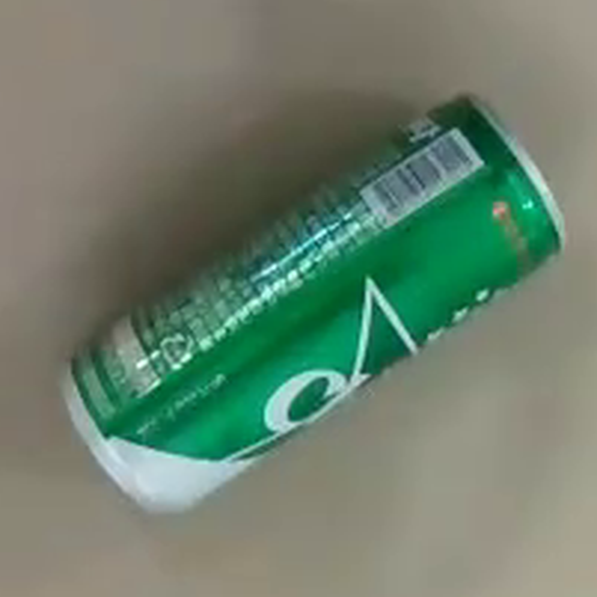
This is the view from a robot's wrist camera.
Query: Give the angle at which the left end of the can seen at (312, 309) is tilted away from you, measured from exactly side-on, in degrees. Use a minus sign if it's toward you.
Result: 2
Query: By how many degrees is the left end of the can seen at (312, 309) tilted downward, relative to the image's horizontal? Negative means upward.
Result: 35
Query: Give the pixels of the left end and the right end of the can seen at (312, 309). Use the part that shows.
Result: (96, 462) and (532, 161)
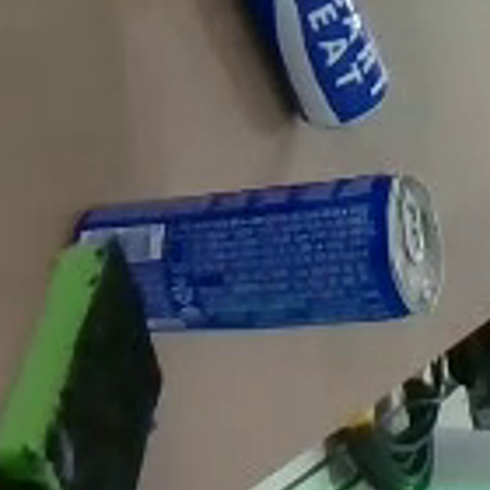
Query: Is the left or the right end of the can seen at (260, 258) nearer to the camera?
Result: right
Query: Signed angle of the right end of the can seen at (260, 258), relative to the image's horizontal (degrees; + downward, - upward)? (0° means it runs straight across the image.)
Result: -2
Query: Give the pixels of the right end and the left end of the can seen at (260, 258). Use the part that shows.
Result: (440, 248) and (79, 262)
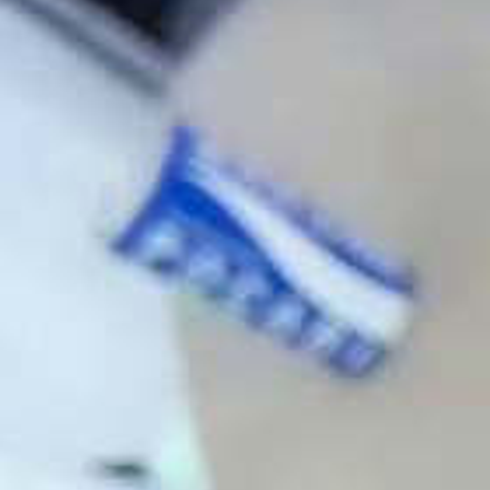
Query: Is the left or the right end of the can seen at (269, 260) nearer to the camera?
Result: left
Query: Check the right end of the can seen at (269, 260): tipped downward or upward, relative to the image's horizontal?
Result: down
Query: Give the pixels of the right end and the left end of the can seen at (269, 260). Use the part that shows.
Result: (399, 340) and (139, 181)
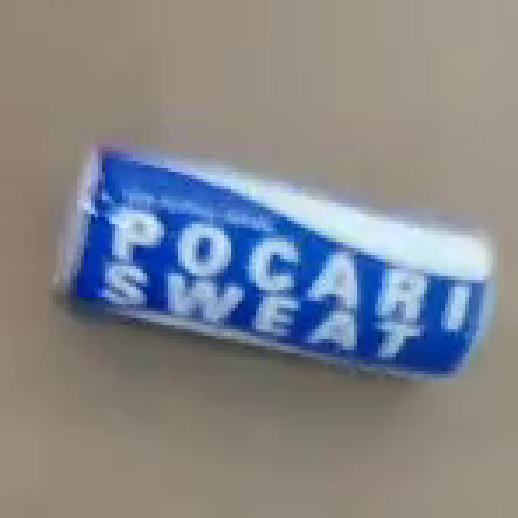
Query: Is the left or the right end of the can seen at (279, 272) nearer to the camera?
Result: left
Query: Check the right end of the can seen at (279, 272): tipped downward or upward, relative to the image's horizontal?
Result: down
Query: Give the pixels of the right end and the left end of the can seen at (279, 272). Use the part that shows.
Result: (488, 324) and (69, 226)
